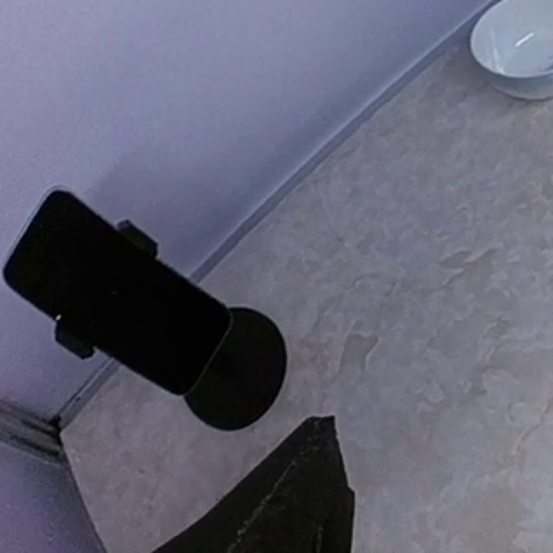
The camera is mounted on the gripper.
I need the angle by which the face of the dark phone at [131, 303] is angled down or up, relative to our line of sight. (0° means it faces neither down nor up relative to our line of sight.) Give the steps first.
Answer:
Normal (right, down, forward): [0.34, 0.25, -0.91]
Result: Down by 17°
